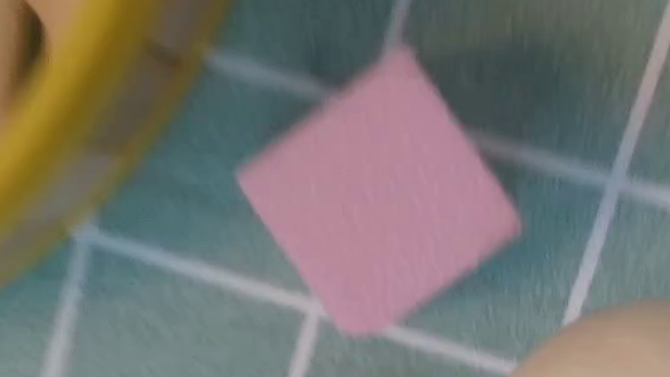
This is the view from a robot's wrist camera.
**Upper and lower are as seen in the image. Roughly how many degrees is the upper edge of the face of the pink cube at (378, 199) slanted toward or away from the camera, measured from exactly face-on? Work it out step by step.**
Normal (right, down, forward): x=-0.06, y=0.10, z=-0.99
Result: 6 degrees toward.

